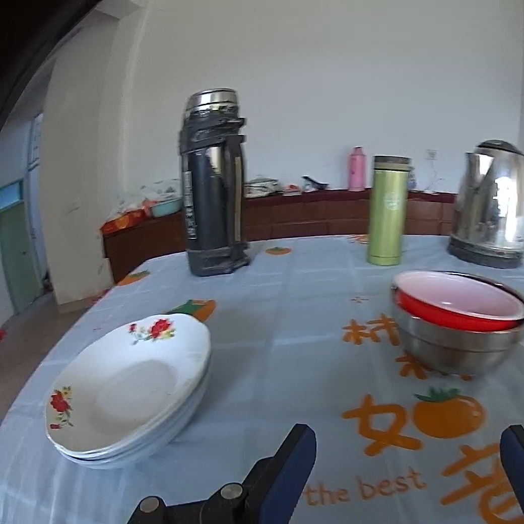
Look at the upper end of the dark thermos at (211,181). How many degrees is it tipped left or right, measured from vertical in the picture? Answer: 0°
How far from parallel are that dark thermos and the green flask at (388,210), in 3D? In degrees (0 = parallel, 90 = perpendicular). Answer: 1°
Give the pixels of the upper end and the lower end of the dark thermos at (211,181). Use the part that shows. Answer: (217,88) and (217,275)
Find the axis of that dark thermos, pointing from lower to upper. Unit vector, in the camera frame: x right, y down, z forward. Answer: [-0.09, -0.96, -0.28]
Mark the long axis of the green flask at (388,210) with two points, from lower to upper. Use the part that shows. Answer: (382,266) and (394,156)
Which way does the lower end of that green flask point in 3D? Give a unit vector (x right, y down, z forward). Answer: [0.07, 0.96, 0.27]
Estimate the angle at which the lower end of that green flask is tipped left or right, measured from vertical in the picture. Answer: 6° left
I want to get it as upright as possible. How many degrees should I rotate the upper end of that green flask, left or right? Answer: turn it 3° left
